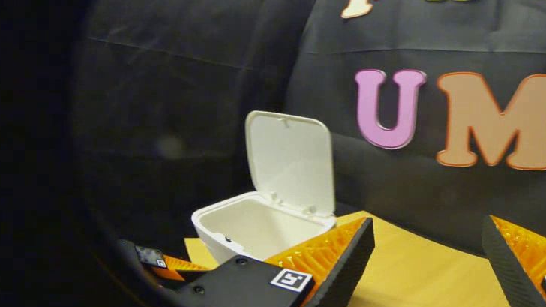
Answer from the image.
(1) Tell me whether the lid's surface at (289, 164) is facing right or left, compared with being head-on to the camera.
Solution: left
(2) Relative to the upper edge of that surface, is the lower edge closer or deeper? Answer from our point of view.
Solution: deeper
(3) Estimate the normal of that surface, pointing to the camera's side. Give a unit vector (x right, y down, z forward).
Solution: [-0.67, 0.25, -0.70]
